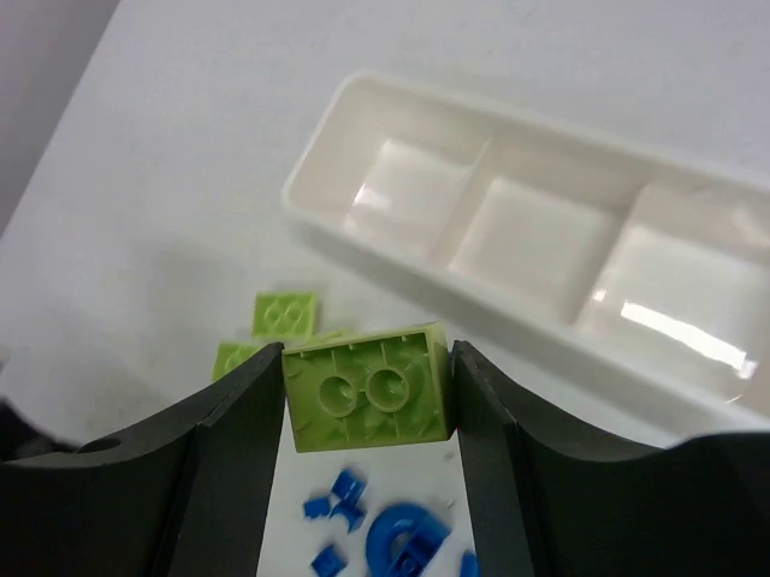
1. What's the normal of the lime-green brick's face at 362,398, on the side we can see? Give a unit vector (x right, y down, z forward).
(-0.34, -0.03, -0.94)
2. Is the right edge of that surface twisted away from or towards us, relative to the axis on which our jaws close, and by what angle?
Towards by 19 degrees.
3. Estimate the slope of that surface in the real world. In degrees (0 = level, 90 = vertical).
13 degrees.
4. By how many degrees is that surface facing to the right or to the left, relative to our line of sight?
Left by 23 degrees.
